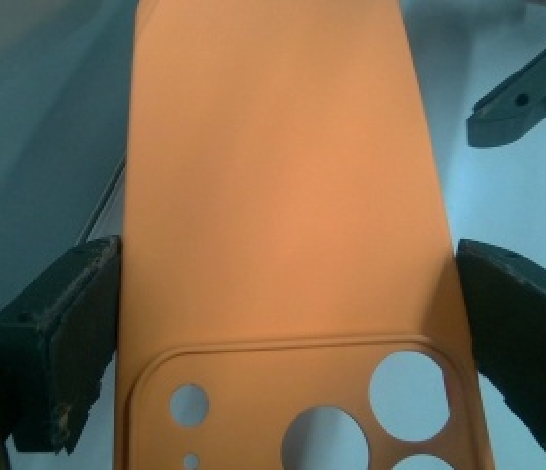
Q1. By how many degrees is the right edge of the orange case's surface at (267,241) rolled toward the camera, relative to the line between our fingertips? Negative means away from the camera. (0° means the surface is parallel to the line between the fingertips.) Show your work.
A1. Normal (right, down, forward): x=0.06, y=-0.36, z=-0.93
Line between the fingertips: x=1.00, y=0.00, z=0.05
Result: -1

